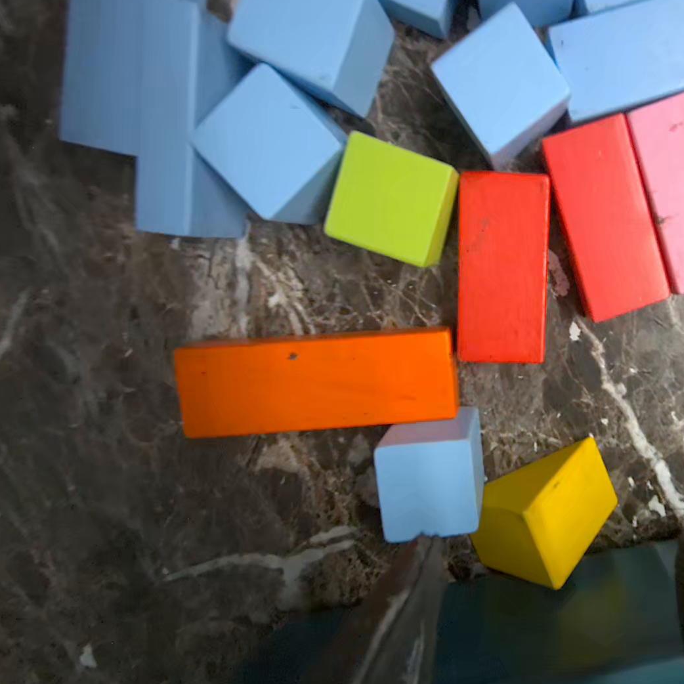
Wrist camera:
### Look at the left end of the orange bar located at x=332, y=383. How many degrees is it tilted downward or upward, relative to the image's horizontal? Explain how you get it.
Ends: left x=170, y=391; right x=457, y=377
Result: Down by 3 degrees

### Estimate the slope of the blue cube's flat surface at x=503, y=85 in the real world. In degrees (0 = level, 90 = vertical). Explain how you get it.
Normal (right, down, forward): [-0.37, 0.17, -0.91]
Up: [-0.35, 0.19, -0.92]
Result: 1 degree

